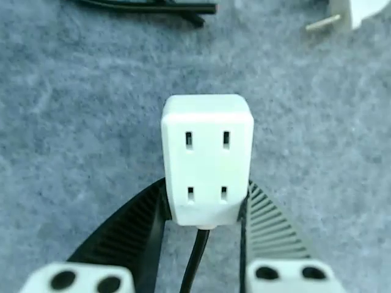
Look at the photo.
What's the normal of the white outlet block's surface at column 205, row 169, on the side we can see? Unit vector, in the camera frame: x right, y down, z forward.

(0.00, 0.53, -0.85)

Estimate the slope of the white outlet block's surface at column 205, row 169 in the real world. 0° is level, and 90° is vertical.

10 degrees

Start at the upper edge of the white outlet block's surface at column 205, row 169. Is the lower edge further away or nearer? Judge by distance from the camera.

further away

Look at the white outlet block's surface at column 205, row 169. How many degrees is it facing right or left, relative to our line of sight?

2 degrees right

